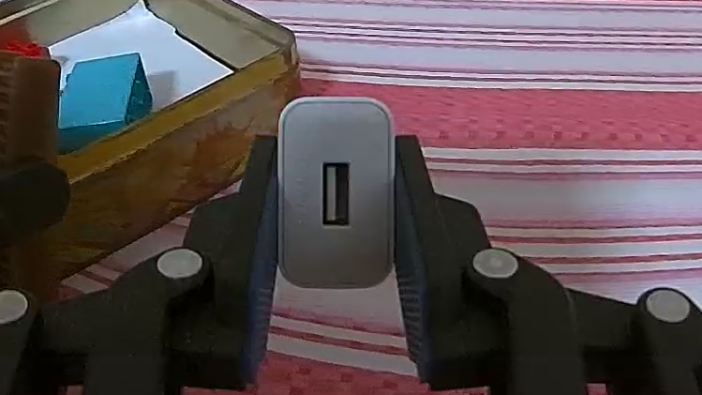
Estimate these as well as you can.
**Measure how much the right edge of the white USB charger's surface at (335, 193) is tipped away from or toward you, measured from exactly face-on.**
2° toward

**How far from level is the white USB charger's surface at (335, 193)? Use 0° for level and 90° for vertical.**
53°

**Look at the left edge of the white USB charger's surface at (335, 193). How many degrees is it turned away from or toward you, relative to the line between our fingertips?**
3° away

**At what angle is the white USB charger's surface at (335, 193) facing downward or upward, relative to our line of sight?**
6° down

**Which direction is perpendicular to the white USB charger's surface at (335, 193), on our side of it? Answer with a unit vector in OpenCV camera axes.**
[-0.02, 0.12, -0.99]

